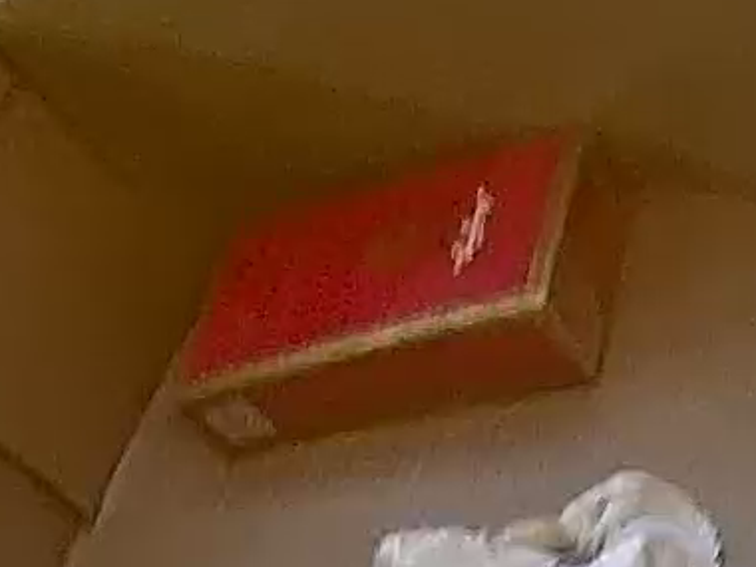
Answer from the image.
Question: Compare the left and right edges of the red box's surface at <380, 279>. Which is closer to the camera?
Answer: Right.

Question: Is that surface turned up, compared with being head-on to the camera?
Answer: Yep.

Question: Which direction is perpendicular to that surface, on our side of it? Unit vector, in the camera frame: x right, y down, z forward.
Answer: x=-0.52, y=-0.66, z=-0.55

